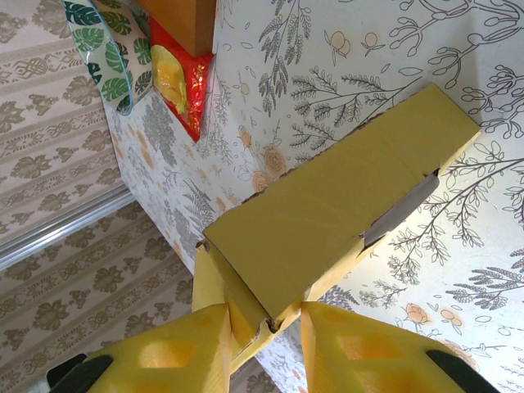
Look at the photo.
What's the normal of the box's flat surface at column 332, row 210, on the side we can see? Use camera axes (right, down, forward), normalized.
(0.19, -0.53, -0.83)
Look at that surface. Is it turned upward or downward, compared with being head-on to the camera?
Up
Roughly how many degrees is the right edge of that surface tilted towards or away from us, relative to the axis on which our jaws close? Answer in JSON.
{"direction": "away", "degrees": 12}
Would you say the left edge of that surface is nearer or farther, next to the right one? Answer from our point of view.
Nearer
